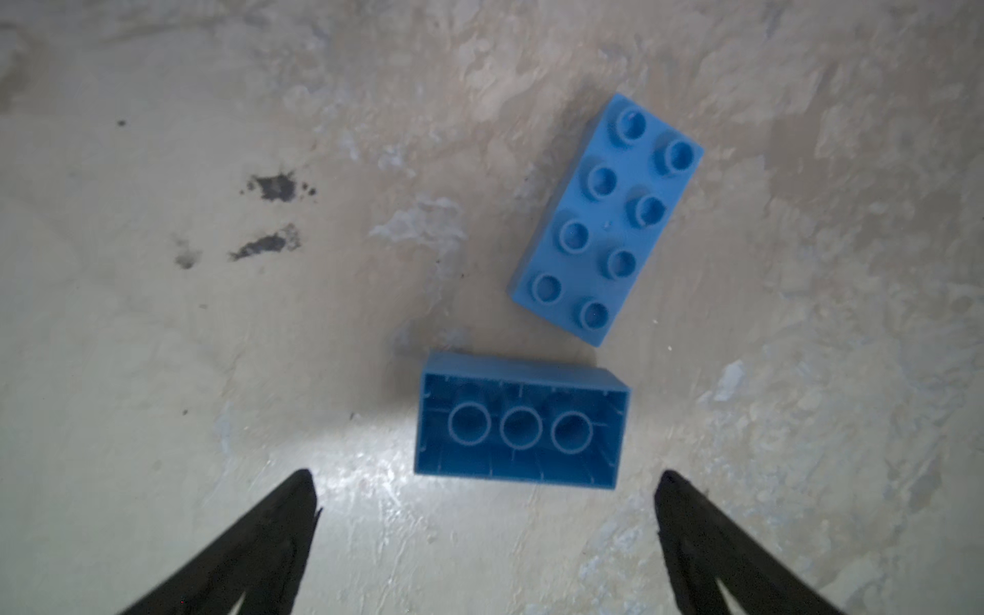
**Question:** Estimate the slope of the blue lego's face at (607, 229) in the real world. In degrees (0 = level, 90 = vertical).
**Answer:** 1 degree.

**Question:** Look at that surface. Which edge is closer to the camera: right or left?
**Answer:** Left.

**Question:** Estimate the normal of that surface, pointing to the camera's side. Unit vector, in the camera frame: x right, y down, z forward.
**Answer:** x=0.07, y=0.16, z=-0.99

